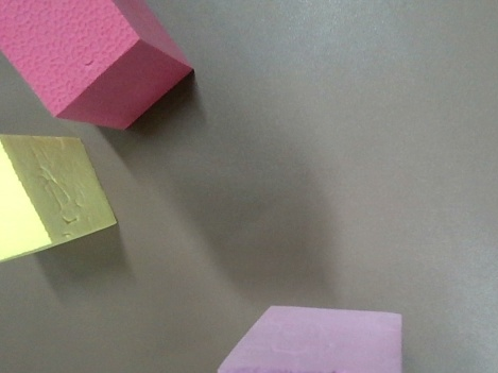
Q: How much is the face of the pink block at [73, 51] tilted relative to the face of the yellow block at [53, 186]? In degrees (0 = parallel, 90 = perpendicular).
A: 89 deg
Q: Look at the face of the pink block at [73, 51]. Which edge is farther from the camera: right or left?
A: left
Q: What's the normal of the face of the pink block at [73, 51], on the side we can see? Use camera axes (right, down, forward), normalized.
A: [-0.25, 0.06, -0.97]
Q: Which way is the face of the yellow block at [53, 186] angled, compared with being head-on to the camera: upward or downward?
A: up
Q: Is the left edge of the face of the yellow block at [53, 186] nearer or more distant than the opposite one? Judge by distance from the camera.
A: nearer
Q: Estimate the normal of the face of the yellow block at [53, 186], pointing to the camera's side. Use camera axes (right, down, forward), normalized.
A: [0.90, -0.33, -0.28]
